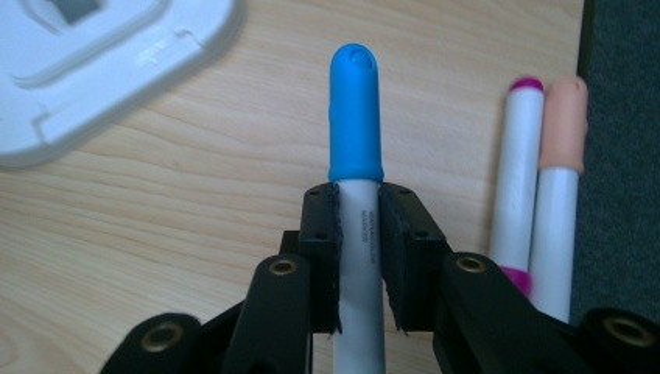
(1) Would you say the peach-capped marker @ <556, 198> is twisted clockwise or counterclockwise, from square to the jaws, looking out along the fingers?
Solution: Clockwise.
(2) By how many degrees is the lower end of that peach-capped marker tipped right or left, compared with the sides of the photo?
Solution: Left by 5 degrees.
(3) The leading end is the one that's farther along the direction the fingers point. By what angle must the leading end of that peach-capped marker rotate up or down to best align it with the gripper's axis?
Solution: Turn it down by 57 degrees.
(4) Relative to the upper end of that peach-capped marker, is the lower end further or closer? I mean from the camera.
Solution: Closer.
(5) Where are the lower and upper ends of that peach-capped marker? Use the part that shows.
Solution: <546, 317> and <566, 77>
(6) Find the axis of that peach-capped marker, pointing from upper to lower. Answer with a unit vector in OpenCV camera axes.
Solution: [-0.25, 0.94, -0.25]
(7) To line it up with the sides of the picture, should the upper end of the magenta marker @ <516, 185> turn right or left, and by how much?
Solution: Turn it left by 5 degrees.
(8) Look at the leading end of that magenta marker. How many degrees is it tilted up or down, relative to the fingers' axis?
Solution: Up by 56 degrees.
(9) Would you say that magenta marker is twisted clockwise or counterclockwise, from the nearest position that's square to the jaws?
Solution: Clockwise.
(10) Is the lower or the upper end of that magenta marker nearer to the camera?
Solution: Lower.
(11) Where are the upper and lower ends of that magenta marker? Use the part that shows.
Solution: <527, 76> and <506, 291>
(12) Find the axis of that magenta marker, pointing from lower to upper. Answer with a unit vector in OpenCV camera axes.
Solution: [0.24, -0.93, 0.27]
